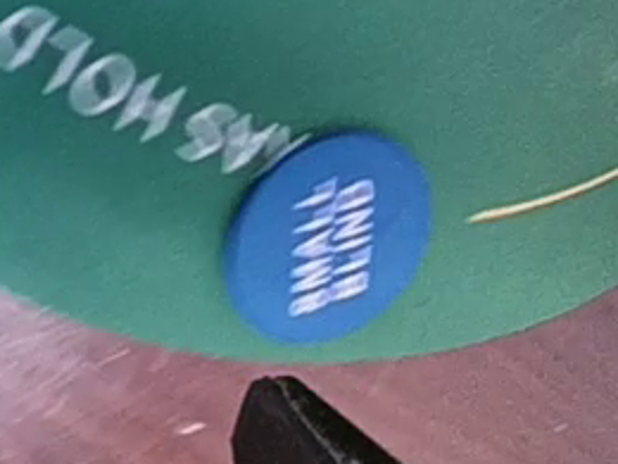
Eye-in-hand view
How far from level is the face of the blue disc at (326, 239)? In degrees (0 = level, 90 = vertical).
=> 2 degrees
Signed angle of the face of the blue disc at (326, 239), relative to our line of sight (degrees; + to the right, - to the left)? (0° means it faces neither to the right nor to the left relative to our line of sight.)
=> 27
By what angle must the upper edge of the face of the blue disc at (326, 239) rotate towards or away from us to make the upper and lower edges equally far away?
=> turn it away from us by 25 degrees
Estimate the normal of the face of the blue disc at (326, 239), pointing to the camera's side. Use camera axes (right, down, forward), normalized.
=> (0.41, 0.38, -0.83)
